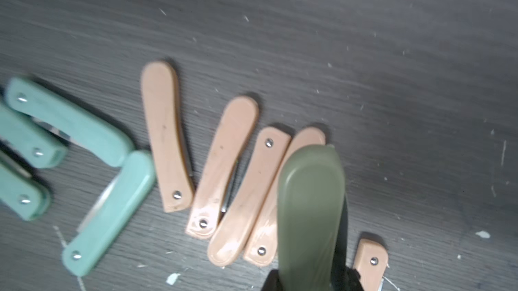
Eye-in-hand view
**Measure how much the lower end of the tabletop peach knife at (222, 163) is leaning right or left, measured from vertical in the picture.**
left by 20 degrees

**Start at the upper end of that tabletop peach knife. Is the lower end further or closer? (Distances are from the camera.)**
further

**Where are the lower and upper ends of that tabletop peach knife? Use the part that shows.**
(196, 237) and (246, 96)

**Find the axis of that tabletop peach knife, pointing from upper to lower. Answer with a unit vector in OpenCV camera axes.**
(-0.35, 0.92, 0.16)

